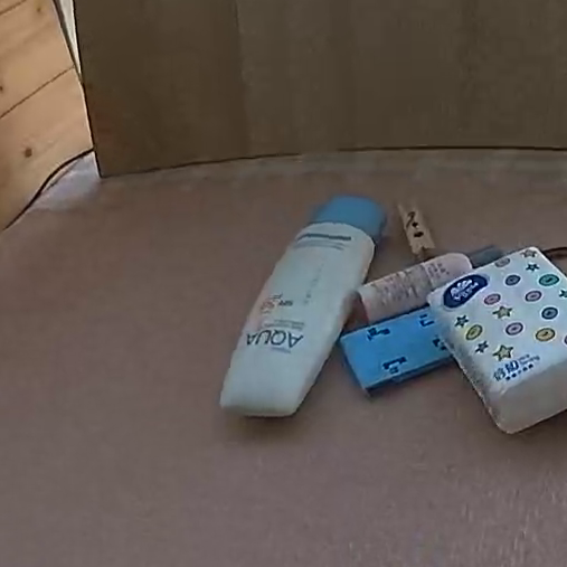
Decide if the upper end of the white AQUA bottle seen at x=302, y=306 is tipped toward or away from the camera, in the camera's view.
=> Away from the camera.
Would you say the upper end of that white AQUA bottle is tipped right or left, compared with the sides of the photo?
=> Right.
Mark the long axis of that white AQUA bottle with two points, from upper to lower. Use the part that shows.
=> x=366, y=195 and x=244, y=421
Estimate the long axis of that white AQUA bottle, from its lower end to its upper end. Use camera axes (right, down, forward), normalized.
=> x=0.39, y=-0.65, z=0.65
